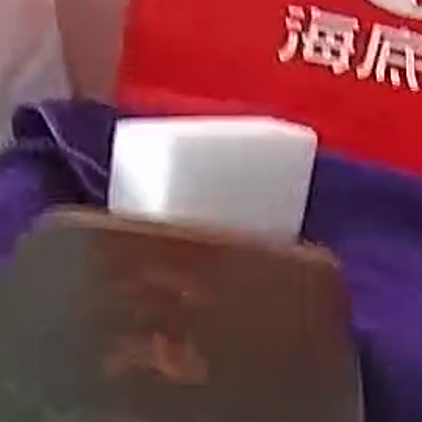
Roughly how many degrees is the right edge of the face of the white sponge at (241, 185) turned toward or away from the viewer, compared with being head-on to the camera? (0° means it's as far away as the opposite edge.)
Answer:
Away by 46°
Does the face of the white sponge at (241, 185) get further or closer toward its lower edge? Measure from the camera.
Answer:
Further
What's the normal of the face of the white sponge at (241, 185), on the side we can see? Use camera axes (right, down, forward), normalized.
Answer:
(0.69, 0.22, -0.69)
